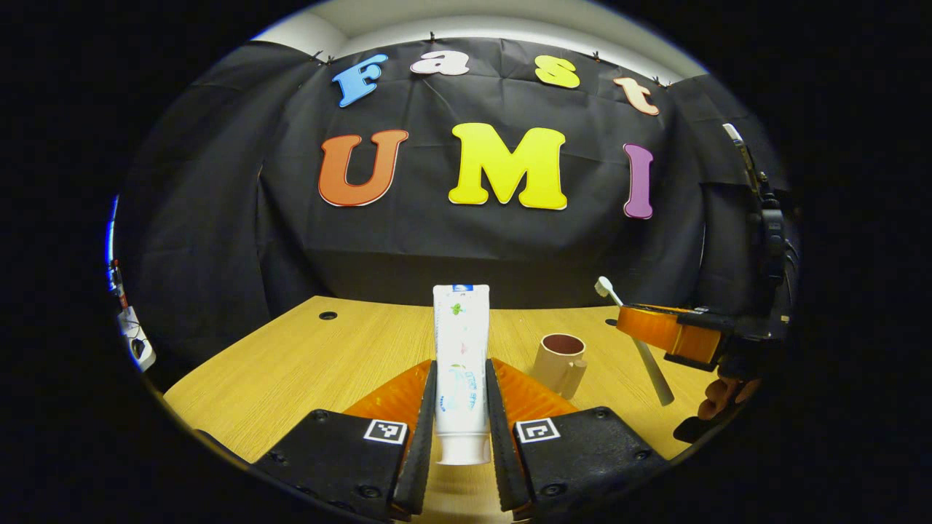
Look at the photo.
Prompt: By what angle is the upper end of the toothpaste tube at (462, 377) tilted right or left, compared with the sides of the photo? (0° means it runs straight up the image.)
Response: left by 1°

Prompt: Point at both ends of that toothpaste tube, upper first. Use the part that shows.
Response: (462, 284) and (464, 466)

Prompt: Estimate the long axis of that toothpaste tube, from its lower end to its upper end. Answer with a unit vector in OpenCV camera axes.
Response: (-0.02, -0.81, 0.59)

